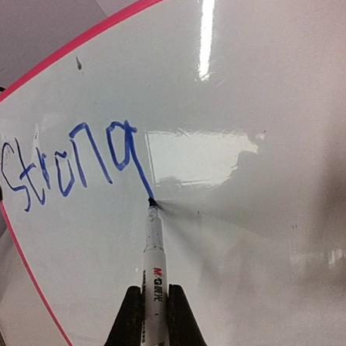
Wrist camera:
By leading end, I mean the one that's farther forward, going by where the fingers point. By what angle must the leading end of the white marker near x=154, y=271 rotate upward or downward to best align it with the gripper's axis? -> turn it 8° up
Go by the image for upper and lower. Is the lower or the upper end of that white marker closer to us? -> lower
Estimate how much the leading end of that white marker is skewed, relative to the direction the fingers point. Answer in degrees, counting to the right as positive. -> -1
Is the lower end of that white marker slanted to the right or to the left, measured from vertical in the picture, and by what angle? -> 1° right
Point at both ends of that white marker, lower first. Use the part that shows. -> x=156, y=345 and x=153, y=198
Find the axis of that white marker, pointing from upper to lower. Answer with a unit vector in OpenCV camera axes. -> (0.08, 0.37, -0.93)
